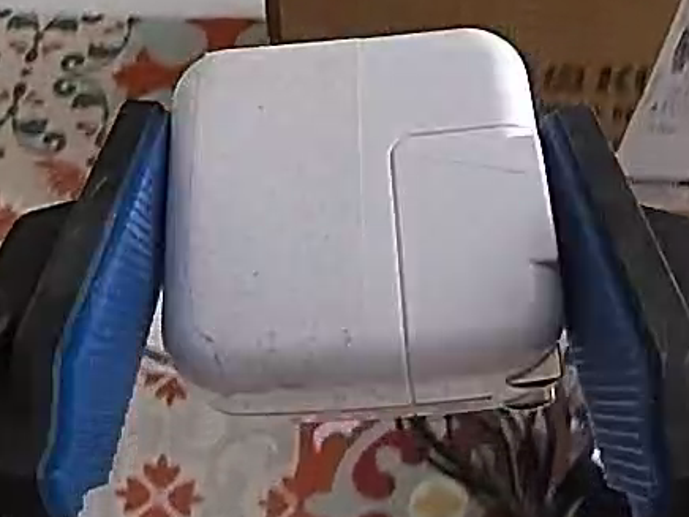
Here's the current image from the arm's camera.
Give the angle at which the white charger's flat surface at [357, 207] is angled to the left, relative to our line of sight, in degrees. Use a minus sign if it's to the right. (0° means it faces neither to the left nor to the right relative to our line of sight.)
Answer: 6
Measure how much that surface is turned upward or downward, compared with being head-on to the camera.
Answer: 24 degrees up
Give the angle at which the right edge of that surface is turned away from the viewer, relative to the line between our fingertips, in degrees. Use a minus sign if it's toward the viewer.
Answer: -6
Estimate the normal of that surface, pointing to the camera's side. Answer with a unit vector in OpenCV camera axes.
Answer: (-0.10, -0.35, -0.93)
